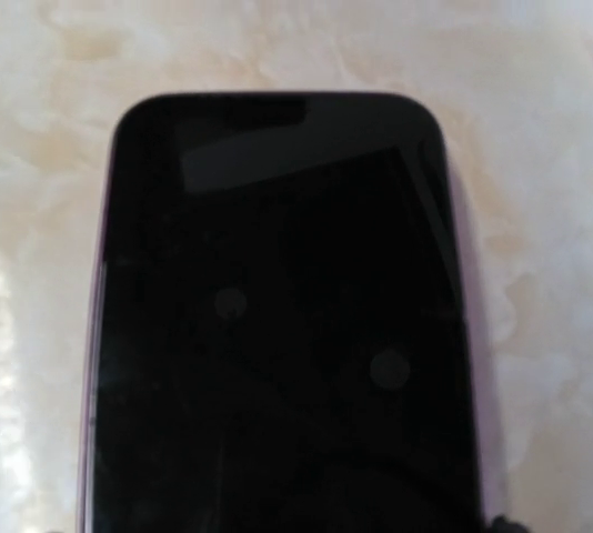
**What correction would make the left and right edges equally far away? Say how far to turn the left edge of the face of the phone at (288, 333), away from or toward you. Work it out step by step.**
Normal (right, down, forward): [0.06, -0.31, -0.95]
Result: Turn it away from me by 3 degrees.

